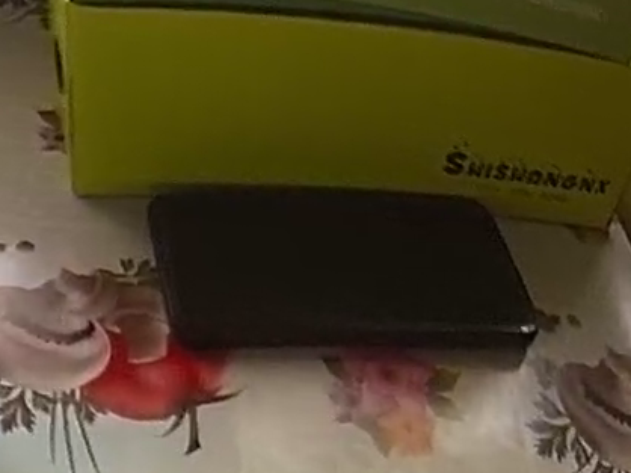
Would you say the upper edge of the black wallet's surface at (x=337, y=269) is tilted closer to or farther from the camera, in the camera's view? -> farther
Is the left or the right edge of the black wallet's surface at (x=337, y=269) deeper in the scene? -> right
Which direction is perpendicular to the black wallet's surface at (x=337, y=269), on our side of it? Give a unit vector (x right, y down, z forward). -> x=0.20, y=-0.69, z=-0.70
